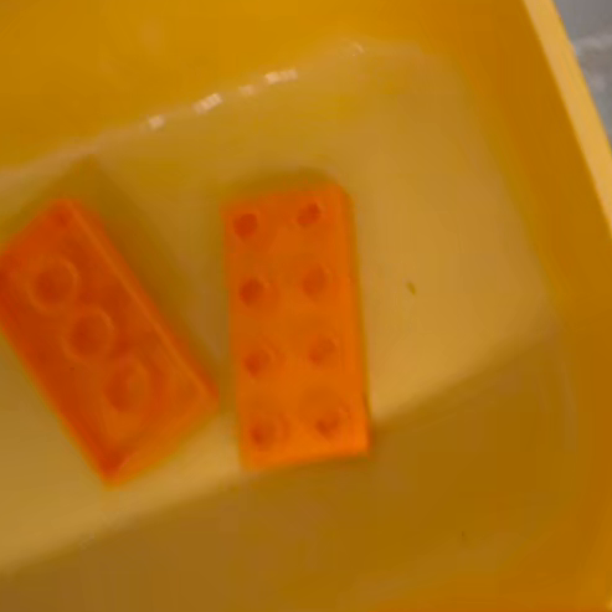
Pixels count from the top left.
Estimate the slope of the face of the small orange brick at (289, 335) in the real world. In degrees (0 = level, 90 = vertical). 3 degrees
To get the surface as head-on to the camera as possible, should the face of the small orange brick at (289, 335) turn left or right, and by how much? Turn it right by 17 degrees
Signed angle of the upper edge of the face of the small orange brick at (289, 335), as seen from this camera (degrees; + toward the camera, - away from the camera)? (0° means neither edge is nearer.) -2
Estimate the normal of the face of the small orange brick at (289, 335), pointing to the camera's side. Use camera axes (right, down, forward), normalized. [-0.28, -0.06, -0.96]
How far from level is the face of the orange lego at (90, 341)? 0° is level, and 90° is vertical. 2 degrees
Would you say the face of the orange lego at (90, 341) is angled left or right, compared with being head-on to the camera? Left
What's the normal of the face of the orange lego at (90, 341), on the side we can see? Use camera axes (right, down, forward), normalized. [-0.22, -0.12, -0.97]
